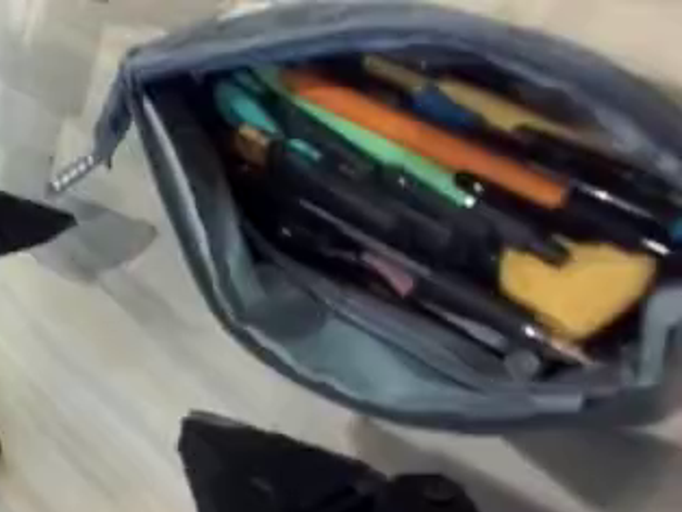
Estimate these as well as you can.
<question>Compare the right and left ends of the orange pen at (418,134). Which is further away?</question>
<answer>Left.</answer>
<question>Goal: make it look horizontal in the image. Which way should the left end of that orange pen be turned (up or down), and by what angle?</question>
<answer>Turn it 24° down.</answer>
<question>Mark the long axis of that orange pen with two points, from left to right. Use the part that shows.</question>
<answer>(282,74) and (568,200)</answer>
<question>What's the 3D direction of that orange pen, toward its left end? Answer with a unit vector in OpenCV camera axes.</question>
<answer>x=-0.75, y=-0.49, z=0.45</answer>
